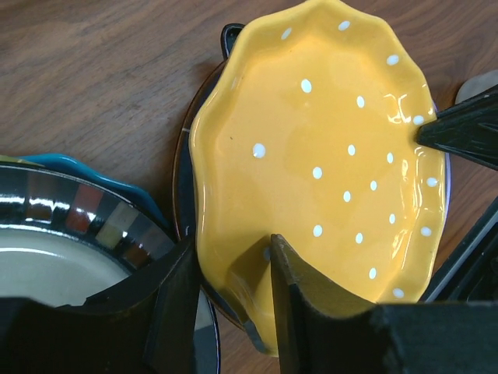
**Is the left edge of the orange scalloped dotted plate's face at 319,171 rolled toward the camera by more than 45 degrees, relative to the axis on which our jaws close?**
No

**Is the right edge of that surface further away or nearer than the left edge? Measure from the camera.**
Further away

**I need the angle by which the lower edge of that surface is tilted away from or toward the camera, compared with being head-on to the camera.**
3 degrees toward

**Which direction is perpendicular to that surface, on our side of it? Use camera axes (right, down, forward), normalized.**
[0.51, 0.00, -0.86]

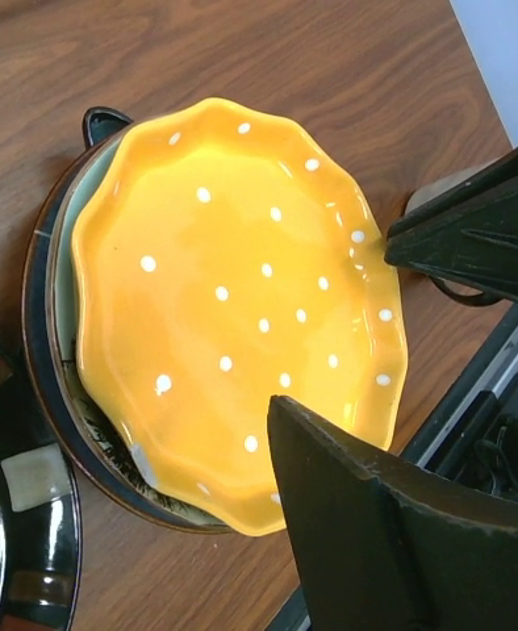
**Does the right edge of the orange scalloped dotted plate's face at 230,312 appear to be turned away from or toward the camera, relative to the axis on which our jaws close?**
Away

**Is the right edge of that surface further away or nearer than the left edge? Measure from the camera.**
Further away

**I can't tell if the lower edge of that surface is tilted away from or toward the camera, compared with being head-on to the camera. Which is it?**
Toward

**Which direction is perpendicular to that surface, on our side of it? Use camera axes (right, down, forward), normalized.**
[0.66, -0.15, -0.74]

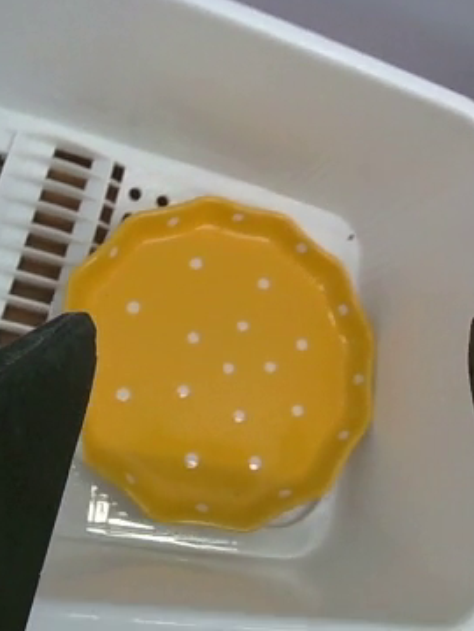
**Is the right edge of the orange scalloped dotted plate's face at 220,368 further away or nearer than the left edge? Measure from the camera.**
Further away

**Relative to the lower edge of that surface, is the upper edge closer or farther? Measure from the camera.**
Farther

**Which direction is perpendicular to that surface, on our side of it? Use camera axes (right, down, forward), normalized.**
[0.28, -0.23, -0.93]

